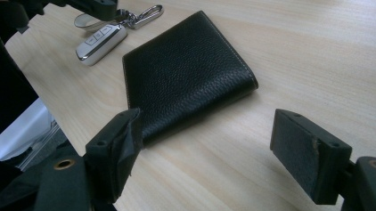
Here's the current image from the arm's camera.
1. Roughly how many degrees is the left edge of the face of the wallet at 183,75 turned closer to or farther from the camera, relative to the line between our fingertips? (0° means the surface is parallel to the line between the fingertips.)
Farther from the camera by 23°
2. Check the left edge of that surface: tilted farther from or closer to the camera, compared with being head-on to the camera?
Farther from the camera
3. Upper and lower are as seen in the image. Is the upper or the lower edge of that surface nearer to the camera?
The lower edge
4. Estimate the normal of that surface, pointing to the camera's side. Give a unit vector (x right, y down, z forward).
(-0.39, -0.47, -0.79)
